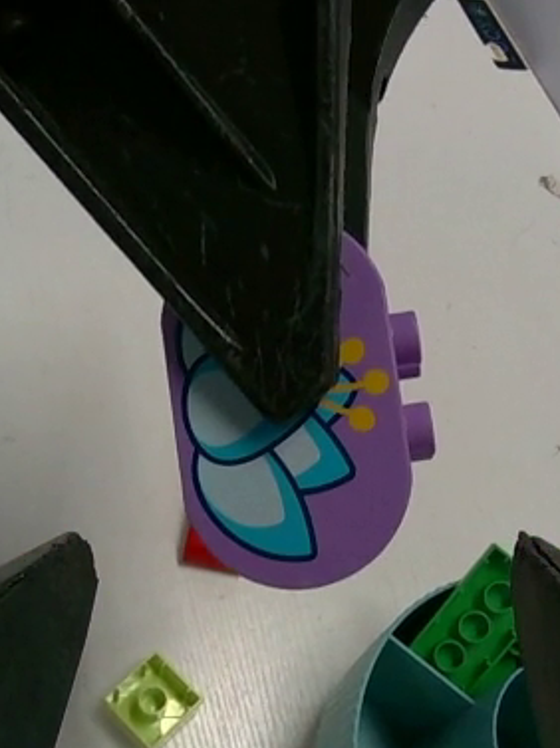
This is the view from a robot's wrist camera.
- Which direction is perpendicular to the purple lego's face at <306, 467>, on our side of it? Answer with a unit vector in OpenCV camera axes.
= x=-0.19, y=-0.09, z=-0.98
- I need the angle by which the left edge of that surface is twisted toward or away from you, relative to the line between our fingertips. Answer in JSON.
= {"direction": "away", "degrees": 7}
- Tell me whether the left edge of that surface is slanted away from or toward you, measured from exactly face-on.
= away
